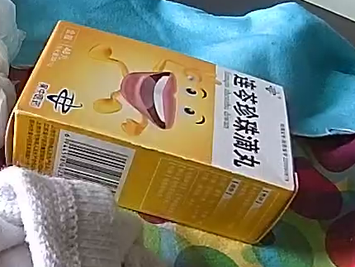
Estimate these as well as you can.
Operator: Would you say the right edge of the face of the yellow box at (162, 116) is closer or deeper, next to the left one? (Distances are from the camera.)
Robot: Deeper.
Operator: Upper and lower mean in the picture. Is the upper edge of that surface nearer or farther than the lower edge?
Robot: Farther.
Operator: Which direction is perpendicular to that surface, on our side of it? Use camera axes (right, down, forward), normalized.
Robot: [0.28, -0.69, -0.67]
